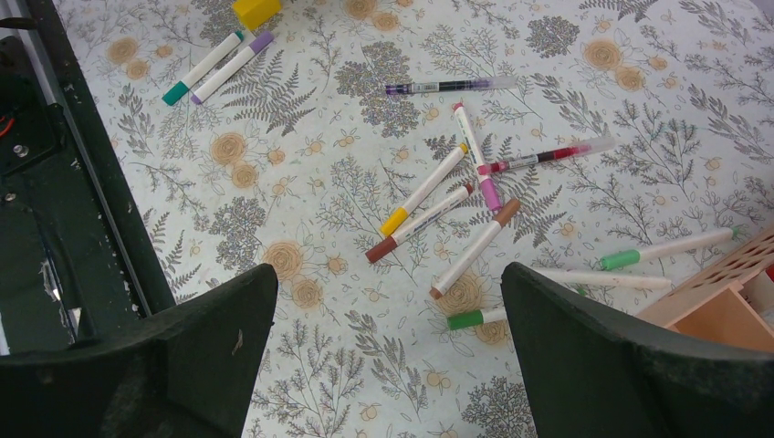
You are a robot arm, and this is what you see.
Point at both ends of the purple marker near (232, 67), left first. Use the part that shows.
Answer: (192, 101) and (271, 33)
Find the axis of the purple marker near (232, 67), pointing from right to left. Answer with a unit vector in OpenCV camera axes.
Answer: [-0.67, 0.72, -0.20]
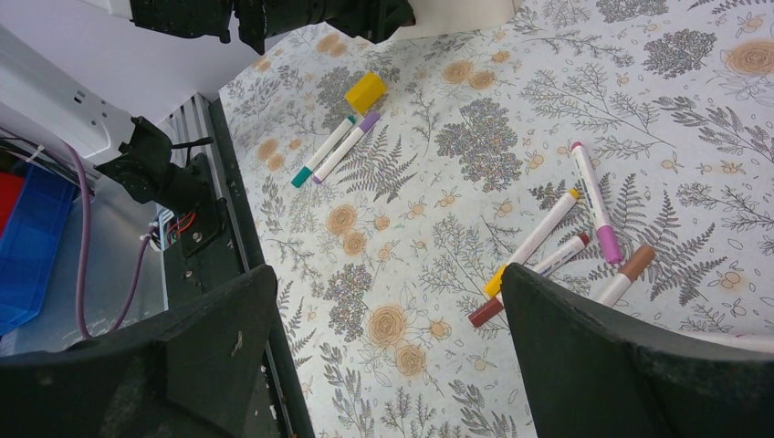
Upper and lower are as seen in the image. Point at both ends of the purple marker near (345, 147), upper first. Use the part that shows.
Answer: (377, 112) and (314, 181)
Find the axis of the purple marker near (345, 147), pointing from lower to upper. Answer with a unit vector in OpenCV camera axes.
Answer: [0.67, -0.74, 0.03]
